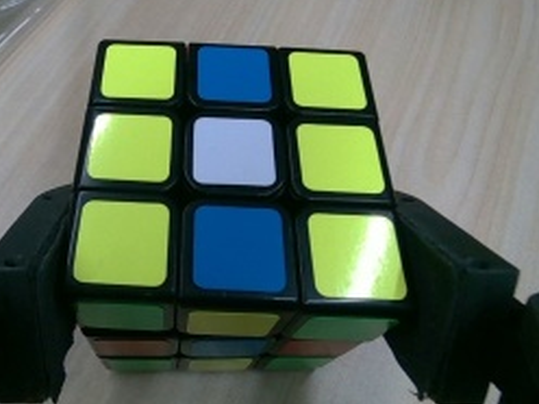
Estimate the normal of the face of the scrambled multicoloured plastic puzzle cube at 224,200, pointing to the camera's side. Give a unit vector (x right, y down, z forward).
(0.17, -0.46, -0.87)

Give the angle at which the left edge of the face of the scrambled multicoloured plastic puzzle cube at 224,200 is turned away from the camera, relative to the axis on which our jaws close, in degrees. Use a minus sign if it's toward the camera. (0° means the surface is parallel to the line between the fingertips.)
-1

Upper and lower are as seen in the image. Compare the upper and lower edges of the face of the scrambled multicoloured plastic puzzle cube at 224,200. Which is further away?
The upper edge

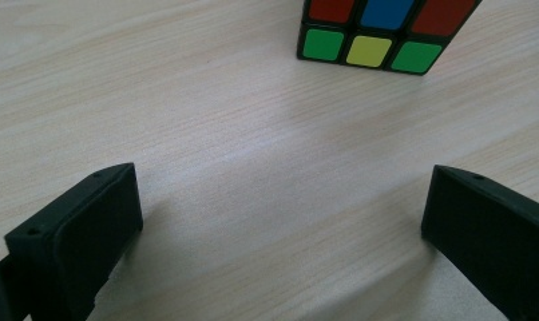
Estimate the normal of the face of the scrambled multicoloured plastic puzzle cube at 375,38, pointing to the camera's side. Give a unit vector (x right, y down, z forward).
(-0.14, 0.86, -0.48)

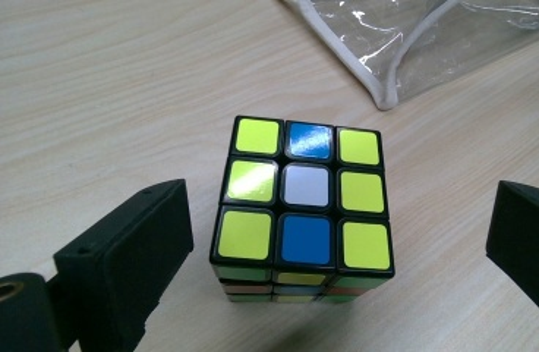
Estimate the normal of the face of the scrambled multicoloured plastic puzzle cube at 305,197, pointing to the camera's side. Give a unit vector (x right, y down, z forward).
(0.01, -0.49, -0.87)

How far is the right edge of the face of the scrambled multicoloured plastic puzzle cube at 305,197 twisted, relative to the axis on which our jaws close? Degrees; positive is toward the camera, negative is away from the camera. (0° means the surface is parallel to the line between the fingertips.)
-7

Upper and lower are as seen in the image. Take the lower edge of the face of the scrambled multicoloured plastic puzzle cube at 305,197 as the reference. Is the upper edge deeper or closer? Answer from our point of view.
Deeper

